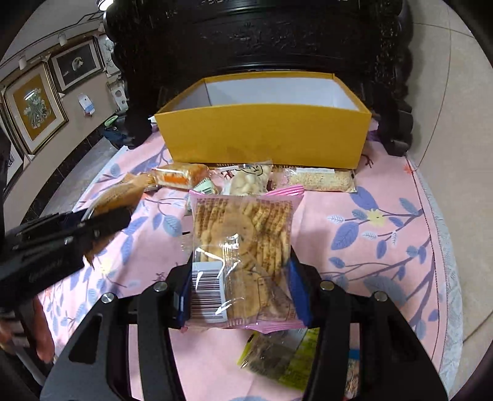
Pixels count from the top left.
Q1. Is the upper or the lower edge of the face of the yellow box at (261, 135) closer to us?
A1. Upper.

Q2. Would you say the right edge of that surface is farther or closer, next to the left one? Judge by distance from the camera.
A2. Closer.

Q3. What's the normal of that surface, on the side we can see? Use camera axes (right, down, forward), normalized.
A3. x=-0.18, y=0.77, z=-0.61

